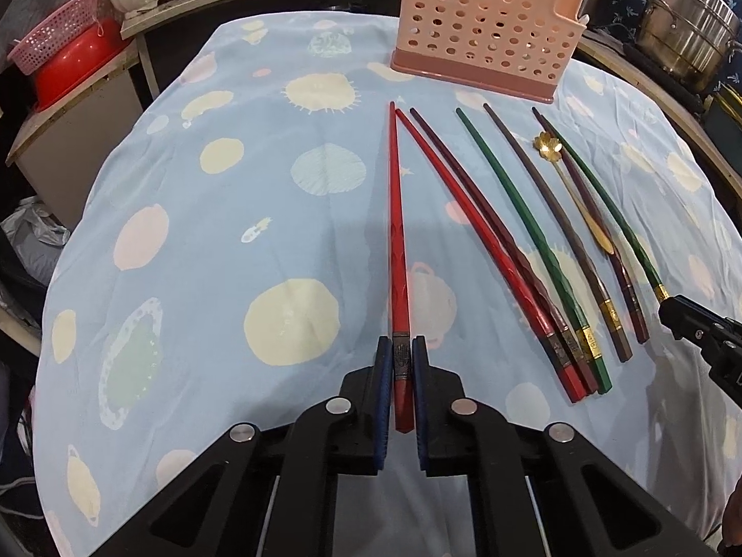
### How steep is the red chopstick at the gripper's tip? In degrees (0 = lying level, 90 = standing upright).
6 deg

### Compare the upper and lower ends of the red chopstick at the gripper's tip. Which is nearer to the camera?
lower

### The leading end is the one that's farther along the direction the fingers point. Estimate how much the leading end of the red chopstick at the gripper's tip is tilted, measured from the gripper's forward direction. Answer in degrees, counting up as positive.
38

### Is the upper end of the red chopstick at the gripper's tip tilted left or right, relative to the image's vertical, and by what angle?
2 deg left

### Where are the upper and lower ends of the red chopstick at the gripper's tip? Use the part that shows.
(391, 102) and (404, 432)

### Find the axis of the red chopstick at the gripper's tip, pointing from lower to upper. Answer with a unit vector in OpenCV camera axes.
[0.02, -0.83, 0.56]

